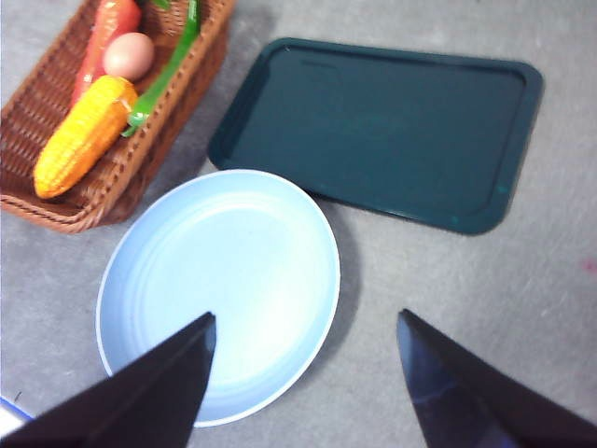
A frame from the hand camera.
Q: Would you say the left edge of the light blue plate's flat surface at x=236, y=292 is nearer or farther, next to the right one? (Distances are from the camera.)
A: farther
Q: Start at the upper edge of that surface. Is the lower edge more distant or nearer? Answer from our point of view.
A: nearer
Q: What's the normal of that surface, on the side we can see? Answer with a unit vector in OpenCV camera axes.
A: [-0.28, -0.42, -0.86]
